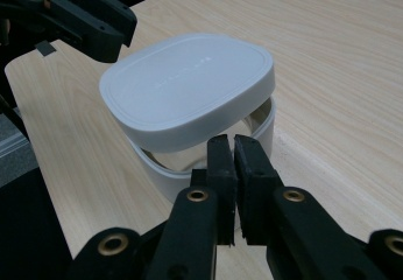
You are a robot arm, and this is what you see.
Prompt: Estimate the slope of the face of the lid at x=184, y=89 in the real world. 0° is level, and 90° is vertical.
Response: 7°

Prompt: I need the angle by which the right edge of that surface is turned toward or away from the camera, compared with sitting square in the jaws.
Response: toward by 13°

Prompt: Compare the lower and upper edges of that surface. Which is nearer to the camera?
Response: lower

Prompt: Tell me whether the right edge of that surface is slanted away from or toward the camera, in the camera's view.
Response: toward

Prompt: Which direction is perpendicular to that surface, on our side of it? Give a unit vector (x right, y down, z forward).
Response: [-0.23, -0.65, -0.73]

